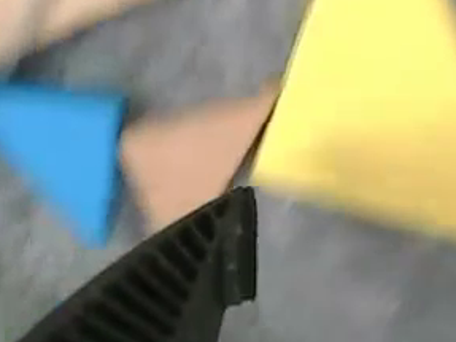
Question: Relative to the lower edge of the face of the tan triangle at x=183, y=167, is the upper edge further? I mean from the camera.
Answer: no

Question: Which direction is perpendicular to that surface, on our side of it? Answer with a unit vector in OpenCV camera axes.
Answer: x=0.01, y=0.45, z=-0.89

